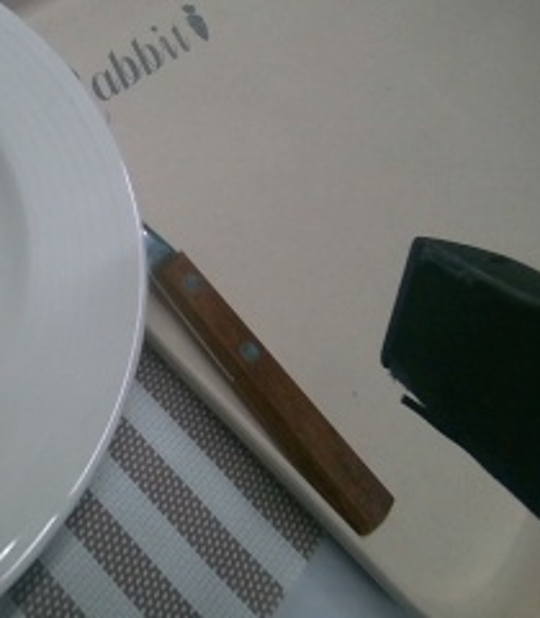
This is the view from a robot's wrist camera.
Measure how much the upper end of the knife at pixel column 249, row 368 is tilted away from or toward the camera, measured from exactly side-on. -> toward the camera by 6°
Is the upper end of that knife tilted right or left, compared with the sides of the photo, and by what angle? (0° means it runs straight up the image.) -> left by 39°
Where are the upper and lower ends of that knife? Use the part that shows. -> column 139, row 233 and column 378, row 527
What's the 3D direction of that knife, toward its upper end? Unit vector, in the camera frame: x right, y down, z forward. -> x=-0.62, y=-0.78, z=-0.03
